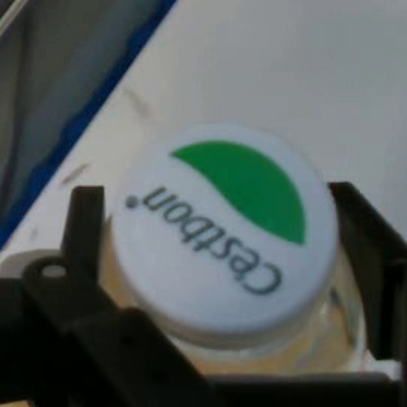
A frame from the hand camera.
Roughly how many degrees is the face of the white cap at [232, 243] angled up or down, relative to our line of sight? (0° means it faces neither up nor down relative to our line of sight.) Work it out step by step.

Normal (right, down, forward): x=-0.04, y=-0.52, z=-0.85
Result: Up by 29 deg.

